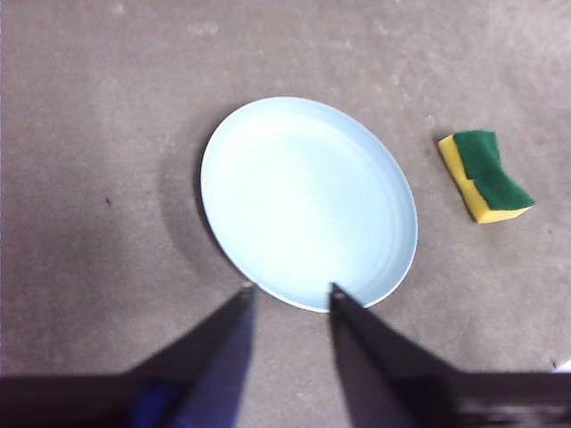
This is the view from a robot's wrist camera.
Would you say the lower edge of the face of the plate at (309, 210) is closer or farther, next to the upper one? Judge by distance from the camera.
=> Closer
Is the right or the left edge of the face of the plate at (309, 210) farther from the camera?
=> Right
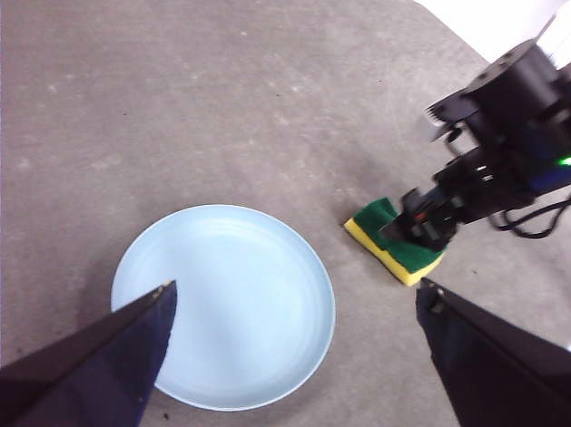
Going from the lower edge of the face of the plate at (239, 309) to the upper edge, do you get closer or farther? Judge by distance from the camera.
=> Farther
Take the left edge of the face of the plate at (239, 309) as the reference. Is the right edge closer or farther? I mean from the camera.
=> Farther
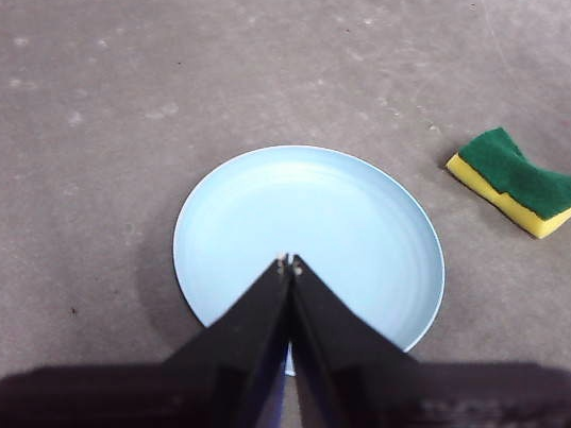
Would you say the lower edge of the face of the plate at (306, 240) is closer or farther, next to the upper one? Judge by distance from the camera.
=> Closer
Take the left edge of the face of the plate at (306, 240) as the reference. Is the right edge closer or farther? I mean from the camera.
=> Farther
